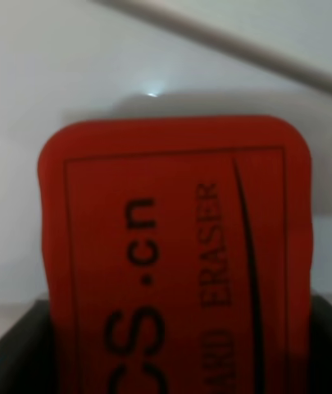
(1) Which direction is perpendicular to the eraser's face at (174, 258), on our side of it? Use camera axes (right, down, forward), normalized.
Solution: (0.03, 0.10, -0.99)
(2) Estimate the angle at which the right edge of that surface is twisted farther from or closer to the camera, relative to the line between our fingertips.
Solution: 1 deg farther.
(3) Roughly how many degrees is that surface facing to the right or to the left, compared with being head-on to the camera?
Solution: 2 deg right.
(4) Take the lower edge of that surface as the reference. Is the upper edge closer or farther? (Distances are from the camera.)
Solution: Closer.
